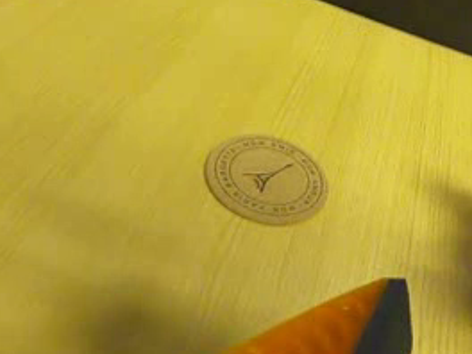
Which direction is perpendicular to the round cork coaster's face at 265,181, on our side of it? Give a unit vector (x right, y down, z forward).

x=0.16, y=-0.63, z=-0.76

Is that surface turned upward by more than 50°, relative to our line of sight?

no

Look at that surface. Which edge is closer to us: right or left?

left

